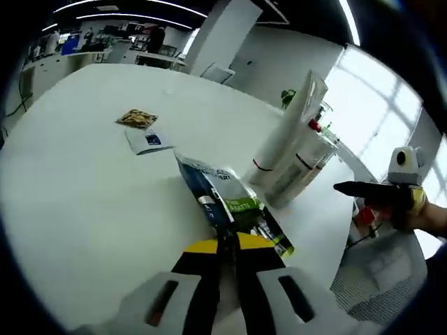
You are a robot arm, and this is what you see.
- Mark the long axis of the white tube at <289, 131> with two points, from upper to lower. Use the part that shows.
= <322, 77> and <252, 183>
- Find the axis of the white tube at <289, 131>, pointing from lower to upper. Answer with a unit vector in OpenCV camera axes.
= x=0.41, y=-0.73, z=-0.55
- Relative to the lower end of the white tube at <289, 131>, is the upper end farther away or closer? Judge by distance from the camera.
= closer
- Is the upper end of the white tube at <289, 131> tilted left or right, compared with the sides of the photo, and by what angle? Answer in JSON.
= {"direction": "right", "degrees": 33}
